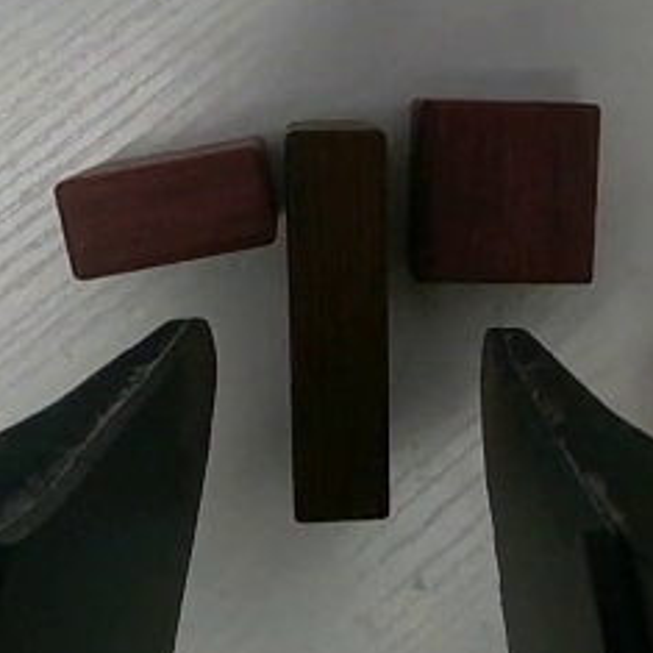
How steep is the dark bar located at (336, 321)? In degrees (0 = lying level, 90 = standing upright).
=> 1°
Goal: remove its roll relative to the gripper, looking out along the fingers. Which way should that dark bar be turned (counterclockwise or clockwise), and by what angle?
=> turn it 1° CW
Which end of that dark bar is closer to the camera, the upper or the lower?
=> upper
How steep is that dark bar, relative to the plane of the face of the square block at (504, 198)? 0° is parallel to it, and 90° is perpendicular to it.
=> 1°
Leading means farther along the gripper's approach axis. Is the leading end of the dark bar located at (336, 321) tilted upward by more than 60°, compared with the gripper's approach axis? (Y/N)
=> N
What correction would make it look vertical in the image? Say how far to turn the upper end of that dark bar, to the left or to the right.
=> turn it 1° right
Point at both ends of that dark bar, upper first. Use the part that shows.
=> (334, 126) and (339, 522)
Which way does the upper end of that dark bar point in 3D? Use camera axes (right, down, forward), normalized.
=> (-0.02, -0.98, -0.22)
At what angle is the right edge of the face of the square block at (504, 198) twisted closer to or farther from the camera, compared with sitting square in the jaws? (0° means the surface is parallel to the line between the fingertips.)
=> 7° farther
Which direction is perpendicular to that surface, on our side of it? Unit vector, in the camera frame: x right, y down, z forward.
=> (0.07, 0.21, -0.98)
